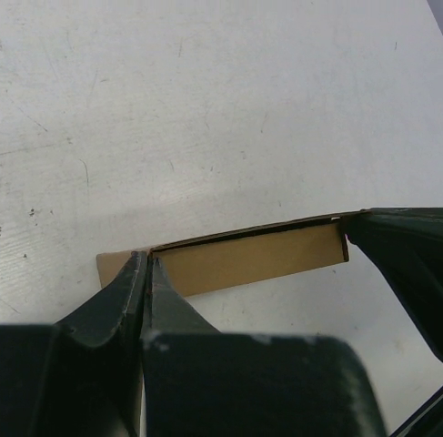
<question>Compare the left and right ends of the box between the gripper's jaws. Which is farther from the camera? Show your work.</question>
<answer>Ends: right x=370, y=231; left x=144, y=277
Axis, left to right (right, down, forward): [0.86, -0.13, 0.49]
Result: right</answer>
